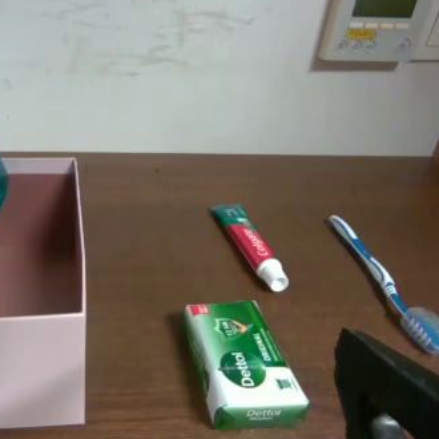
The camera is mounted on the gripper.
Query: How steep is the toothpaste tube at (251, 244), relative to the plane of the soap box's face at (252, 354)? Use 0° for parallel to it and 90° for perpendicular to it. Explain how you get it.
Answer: Ends: upper (221, 201); lower (282, 290)
Axis, lower to upper (right, down, forward): x=-0.30, y=-0.49, z=0.82
Other normal: x=0.15, y=-0.85, z=-0.51
Result: 3 deg
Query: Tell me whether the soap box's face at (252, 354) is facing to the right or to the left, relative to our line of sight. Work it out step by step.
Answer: Normal (right, down, forward): x=0.15, y=-0.85, z=-0.51
Result: Right
